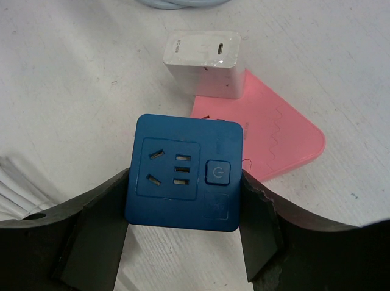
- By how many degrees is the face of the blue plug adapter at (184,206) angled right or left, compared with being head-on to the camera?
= 0 degrees
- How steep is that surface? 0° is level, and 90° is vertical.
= 9 degrees
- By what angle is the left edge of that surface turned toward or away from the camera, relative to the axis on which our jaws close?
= toward by 2 degrees
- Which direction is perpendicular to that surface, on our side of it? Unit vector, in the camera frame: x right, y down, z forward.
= [0.04, -0.28, -0.96]
